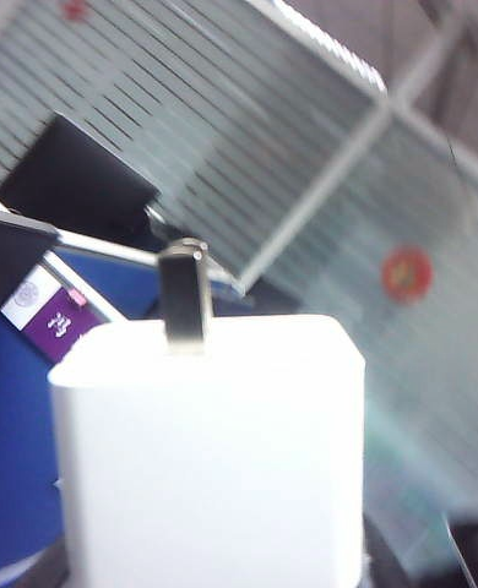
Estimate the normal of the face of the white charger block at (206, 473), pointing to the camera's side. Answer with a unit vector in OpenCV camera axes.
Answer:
(-0.06, 0.17, -0.98)
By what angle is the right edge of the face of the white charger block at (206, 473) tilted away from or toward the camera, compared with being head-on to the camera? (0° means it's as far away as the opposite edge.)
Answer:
toward by 7°
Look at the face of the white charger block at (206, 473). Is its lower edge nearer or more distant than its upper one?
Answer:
more distant
